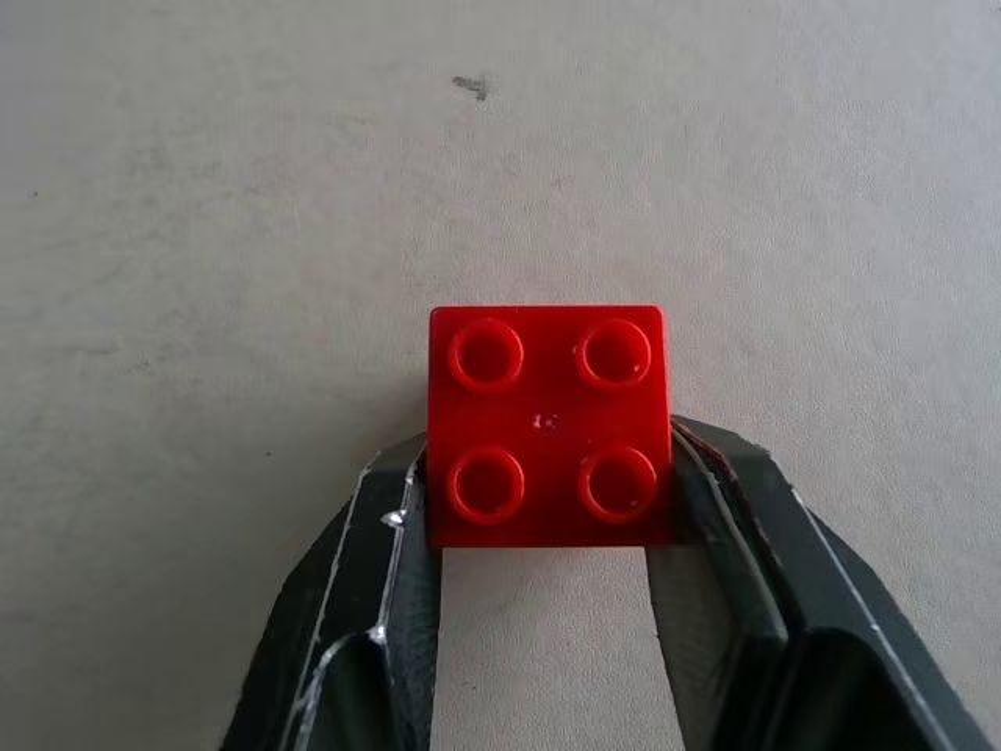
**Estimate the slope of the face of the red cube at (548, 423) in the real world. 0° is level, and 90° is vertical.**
11°

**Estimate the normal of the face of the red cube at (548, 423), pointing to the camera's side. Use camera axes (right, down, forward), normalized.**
(-0.07, -0.10, -0.99)

